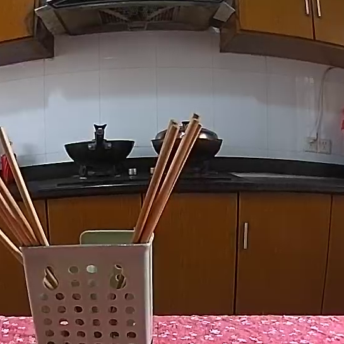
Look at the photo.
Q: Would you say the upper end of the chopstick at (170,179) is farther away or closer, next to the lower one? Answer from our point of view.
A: Closer.
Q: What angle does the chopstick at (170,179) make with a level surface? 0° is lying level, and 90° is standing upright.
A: 65 deg.
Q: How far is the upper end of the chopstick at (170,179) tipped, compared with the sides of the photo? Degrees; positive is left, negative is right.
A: -25
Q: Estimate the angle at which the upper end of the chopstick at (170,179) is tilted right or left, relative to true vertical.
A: Right by 24 deg.
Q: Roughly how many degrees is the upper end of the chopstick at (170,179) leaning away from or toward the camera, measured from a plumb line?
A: Toward the camera by 9 deg.
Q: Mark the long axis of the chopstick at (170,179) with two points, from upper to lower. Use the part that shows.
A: (200,116) and (142,243)
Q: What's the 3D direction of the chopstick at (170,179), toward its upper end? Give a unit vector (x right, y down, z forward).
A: (0.40, -0.90, -0.16)
